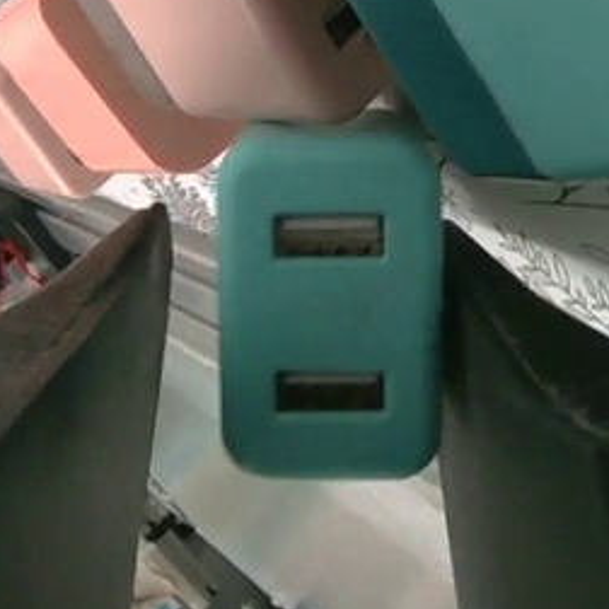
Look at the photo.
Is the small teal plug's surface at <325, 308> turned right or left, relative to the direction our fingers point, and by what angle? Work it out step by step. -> Normal (right, down, forward): (-0.08, 0.34, -0.94)
Fingers: (0.01, -0.87, 0.48)
Result: 6° left
